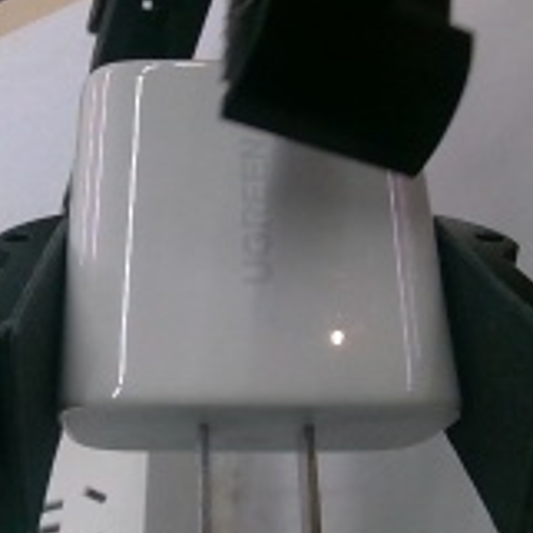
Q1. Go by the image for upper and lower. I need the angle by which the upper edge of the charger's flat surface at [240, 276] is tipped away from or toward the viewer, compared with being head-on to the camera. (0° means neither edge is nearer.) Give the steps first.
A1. Normal (right, down, forward): x=0.07, y=-0.44, z=-0.89
Result: 25° away from the viewer

